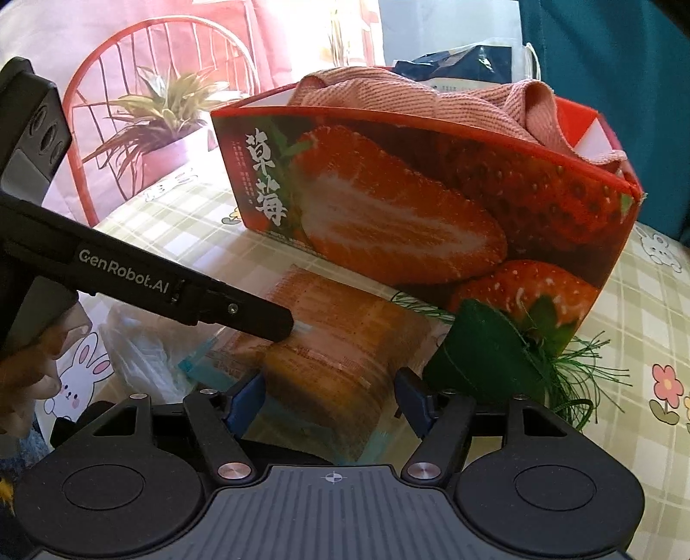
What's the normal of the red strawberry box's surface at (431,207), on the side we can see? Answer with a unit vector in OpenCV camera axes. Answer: [-0.59, 0.60, -0.55]
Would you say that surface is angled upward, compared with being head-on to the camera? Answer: nope
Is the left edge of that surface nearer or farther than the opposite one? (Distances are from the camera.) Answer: farther
